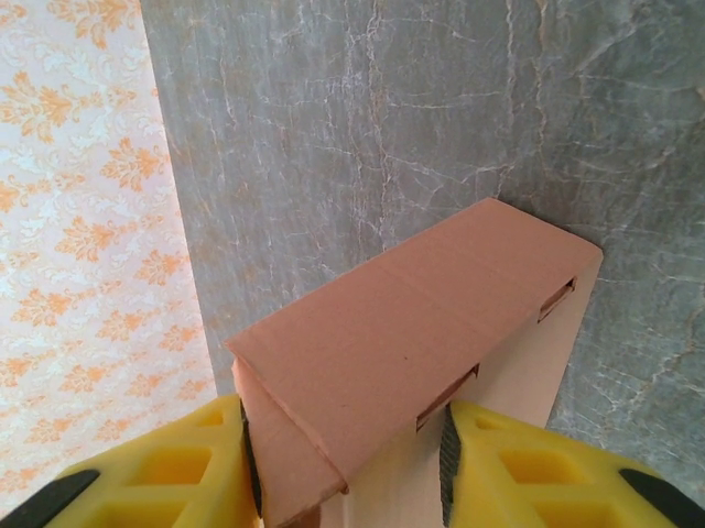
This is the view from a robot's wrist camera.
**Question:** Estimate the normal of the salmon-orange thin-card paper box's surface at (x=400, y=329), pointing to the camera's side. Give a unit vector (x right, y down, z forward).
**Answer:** (0.02, -0.78, -0.62)

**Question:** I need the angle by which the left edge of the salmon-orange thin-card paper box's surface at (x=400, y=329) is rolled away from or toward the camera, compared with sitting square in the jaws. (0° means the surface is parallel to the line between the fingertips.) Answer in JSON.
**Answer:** {"direction": "toward", "degrees": 2}

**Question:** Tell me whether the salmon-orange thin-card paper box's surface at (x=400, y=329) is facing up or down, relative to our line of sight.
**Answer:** up

